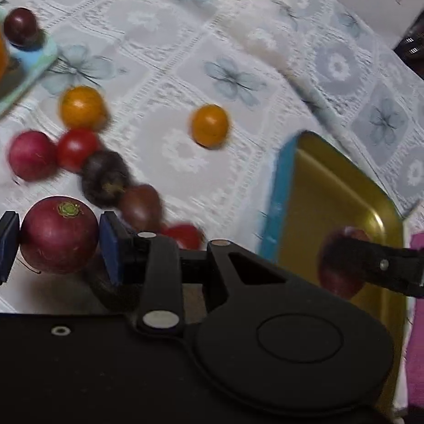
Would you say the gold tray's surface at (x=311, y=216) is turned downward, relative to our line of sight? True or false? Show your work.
Normal (right, down, forward): (0.52, -0.39, -0.76)
Result: false
